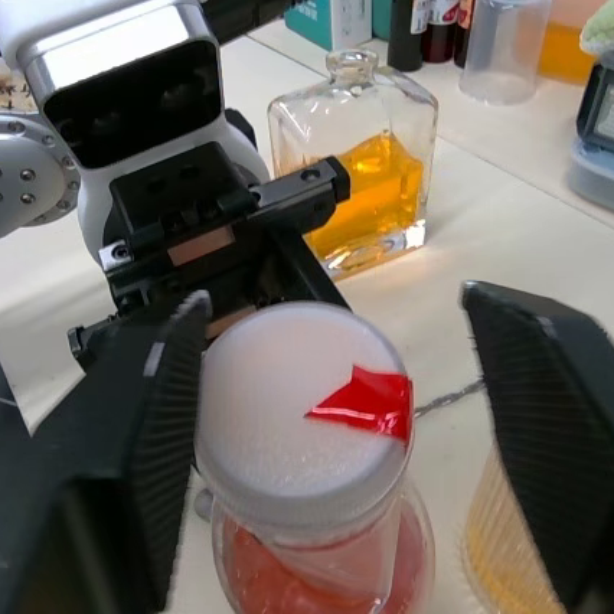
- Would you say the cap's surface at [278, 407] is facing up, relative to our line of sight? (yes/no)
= Yes.
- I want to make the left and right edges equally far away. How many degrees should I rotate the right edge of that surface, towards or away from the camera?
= Turn it 5° away from the camera.
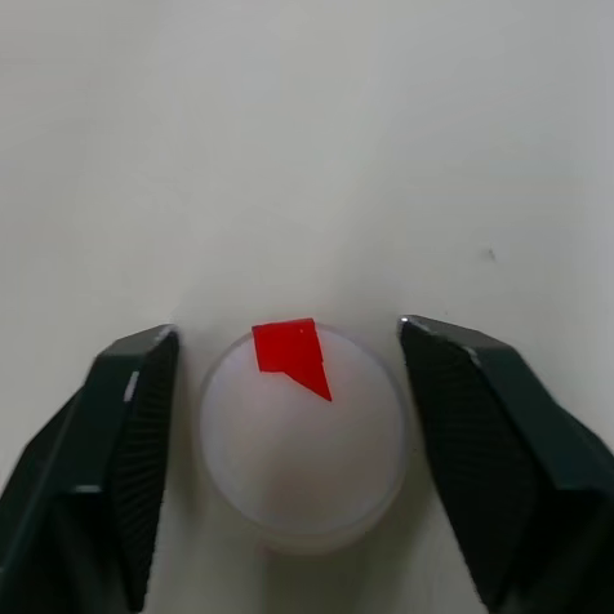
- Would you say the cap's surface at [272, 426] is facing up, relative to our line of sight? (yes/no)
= Yes.
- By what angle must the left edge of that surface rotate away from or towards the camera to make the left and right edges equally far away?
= Turn it 2° away from the camera.
